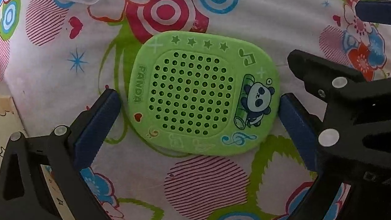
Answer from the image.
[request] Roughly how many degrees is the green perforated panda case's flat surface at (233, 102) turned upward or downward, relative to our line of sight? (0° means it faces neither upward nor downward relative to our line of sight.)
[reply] 7 degrees down.
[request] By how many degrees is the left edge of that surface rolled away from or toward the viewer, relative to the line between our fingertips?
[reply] 1 degree away.
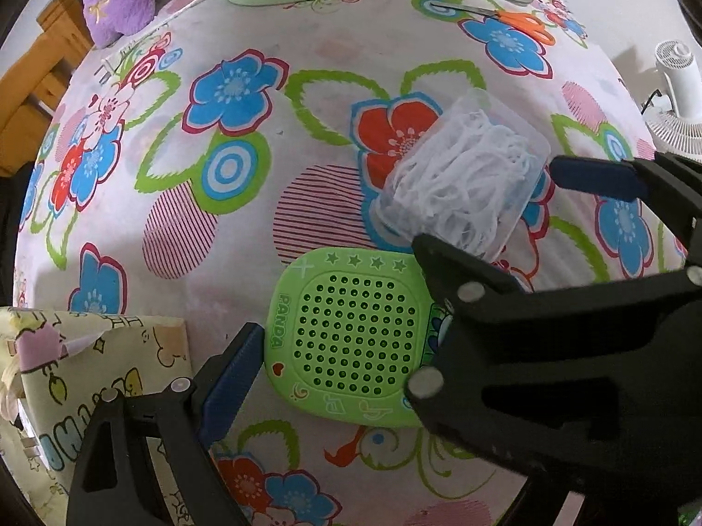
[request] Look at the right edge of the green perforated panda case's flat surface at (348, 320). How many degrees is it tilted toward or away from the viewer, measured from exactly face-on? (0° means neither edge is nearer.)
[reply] 5 degrees toward.
